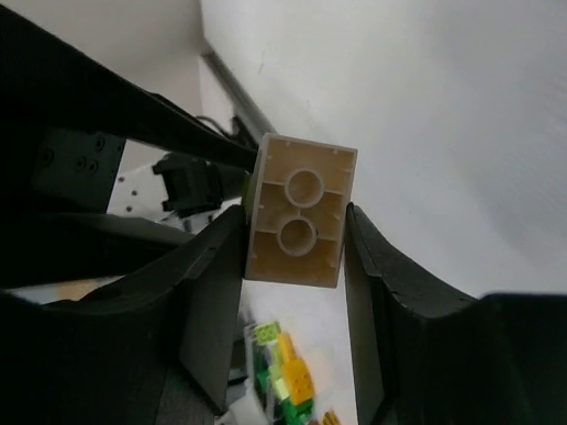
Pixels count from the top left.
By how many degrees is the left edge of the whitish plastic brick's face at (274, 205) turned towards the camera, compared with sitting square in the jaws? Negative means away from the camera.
9
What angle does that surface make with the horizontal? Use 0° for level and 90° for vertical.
76 degrees
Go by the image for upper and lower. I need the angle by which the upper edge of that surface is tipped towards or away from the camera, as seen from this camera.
Towards by 1 degree
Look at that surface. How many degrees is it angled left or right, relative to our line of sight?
Right by 3 degrees
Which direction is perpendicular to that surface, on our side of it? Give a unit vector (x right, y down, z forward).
[0.08, 0.04, -1.00]
